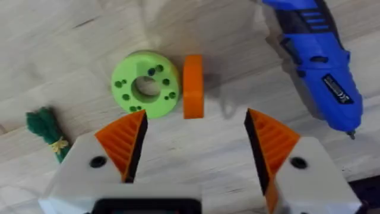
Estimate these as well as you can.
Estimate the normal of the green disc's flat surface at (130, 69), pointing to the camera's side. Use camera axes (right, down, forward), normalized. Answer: [-0.05, 0.48, -0.88]
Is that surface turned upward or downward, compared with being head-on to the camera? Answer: Down.
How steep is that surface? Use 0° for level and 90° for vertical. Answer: 0 deg.
